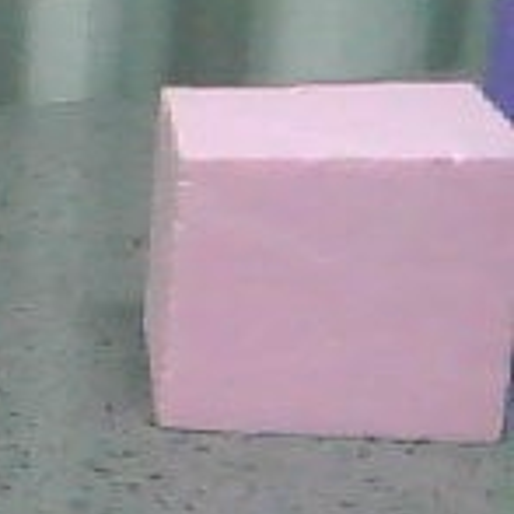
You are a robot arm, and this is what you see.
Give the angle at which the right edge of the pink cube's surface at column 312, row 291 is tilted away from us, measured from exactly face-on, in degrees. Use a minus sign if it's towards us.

7

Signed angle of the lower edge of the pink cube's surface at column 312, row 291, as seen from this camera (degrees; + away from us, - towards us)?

20

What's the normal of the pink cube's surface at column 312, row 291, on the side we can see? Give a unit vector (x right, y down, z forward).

[0.09, 0.32, -0.94]

